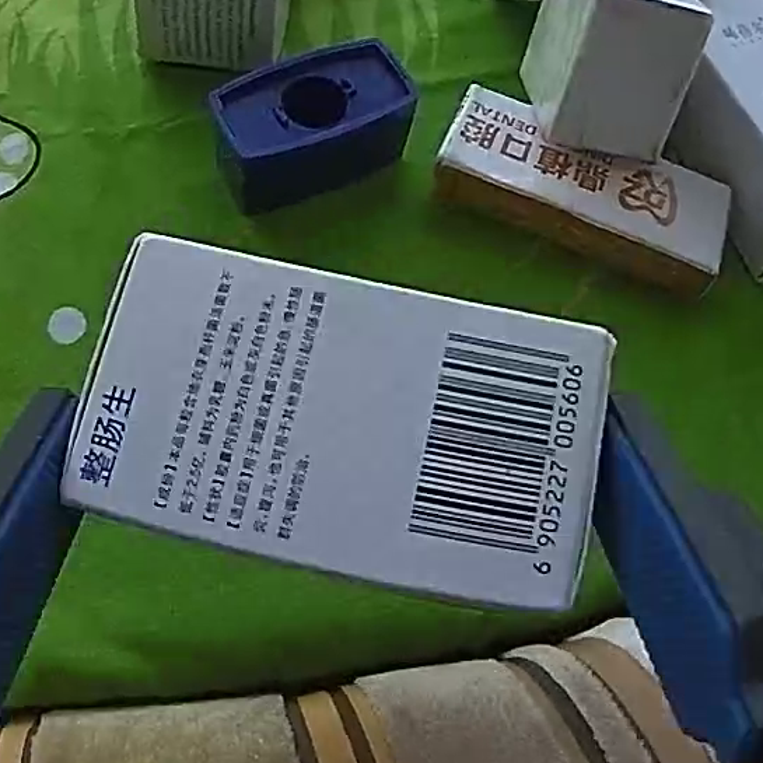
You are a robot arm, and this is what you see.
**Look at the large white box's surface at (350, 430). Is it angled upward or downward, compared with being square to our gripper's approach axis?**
Upward.

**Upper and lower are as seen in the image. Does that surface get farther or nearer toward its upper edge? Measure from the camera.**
Farther.

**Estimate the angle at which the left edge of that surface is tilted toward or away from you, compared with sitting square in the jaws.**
Away from me by 1 deg.

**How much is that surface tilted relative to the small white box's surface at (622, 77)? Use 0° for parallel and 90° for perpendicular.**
59 deg.

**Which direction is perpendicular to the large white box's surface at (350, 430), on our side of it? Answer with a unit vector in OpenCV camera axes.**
[0.05, -0.24, -0.97]

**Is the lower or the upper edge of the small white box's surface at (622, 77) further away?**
The lower edge.

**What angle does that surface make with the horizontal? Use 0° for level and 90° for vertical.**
67 deg.

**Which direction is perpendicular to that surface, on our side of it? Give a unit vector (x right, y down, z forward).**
[0.01, 0.71, -0.70]

